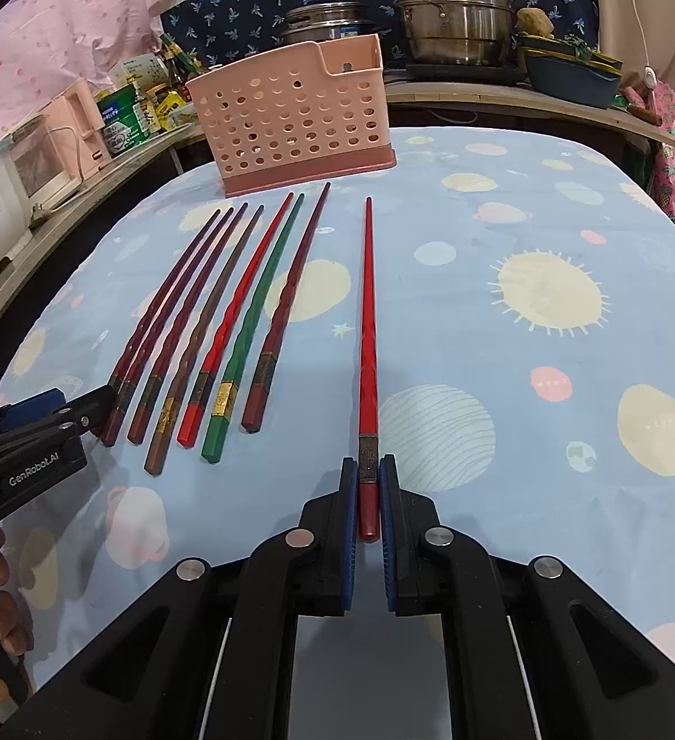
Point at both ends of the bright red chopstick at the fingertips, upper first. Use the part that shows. (368, 197) and (368, 543)
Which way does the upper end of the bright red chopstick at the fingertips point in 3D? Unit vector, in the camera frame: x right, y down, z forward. [0.05, -0.79, 0.62]
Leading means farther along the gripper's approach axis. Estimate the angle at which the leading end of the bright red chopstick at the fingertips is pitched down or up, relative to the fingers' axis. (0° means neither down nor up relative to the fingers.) Up by 39 deg
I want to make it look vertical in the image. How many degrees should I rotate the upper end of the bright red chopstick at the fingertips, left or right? 0 deg
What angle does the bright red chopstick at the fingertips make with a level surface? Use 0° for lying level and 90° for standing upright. 1 deg
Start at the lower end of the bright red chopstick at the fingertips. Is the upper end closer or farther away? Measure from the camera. Farther away
